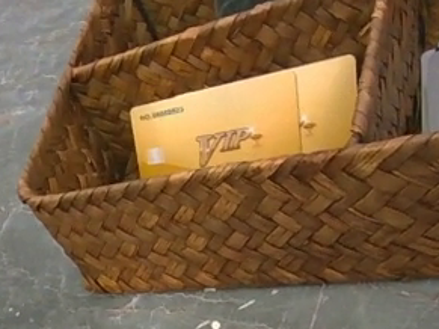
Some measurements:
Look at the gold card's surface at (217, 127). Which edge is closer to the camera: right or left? the right edge
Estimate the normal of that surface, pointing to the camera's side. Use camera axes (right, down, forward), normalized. [-0.36, 0.16, -0.92]
